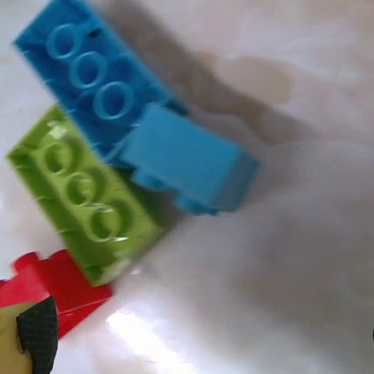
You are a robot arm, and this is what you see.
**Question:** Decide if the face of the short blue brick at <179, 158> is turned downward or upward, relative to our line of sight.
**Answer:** up

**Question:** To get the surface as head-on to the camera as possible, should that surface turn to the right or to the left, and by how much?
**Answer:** turn it right by 22 degrees

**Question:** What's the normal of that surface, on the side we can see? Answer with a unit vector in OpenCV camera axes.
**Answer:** (-0.35, -0.09, -0.93)

